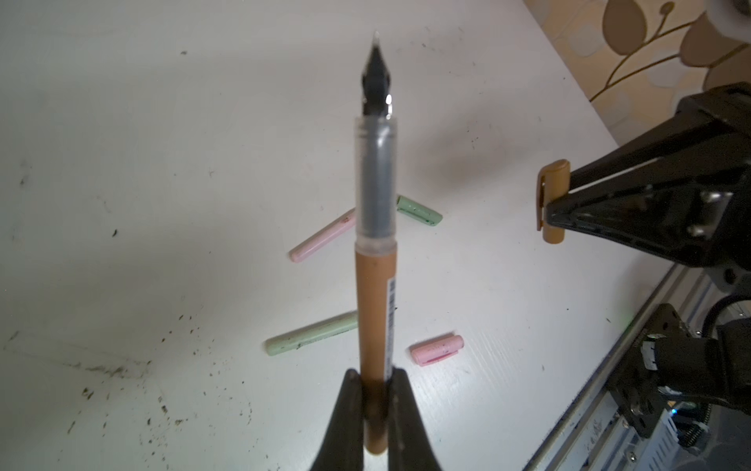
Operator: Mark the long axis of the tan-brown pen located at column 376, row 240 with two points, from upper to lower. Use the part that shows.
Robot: column 377, row 33 and column 375, row 453
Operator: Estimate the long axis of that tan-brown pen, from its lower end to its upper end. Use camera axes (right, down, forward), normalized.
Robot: x=0.00, y=-0.94, z=-0.34
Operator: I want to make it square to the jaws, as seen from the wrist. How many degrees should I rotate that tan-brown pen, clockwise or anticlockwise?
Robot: 0°
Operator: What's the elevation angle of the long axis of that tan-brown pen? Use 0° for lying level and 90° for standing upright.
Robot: 36°
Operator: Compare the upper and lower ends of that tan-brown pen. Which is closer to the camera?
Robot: upper
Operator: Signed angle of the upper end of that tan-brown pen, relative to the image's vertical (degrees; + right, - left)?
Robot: 0
